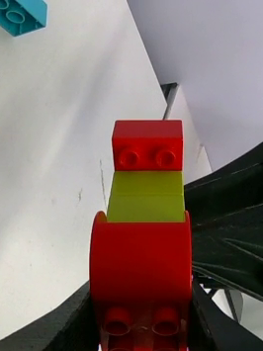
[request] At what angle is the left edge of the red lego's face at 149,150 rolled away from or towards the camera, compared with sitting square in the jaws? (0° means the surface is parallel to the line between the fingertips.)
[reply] 3° away
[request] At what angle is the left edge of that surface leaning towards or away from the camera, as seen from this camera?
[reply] 5° away
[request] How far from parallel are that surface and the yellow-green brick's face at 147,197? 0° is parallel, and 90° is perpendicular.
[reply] 78°
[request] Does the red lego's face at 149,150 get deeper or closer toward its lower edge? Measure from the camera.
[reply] deeper
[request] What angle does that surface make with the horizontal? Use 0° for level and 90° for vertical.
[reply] 74°
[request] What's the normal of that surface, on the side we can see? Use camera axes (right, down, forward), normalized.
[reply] (-0.13, 0.36, -0.92)
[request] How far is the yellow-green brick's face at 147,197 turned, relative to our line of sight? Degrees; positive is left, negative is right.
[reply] 4
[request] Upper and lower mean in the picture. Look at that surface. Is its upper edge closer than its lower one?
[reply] no
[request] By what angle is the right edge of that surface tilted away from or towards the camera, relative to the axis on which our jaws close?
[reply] 1° towards
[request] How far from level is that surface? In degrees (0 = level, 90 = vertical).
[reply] 75°
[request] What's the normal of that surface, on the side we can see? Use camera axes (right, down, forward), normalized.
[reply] (-0.06, -0.84, -0.54)
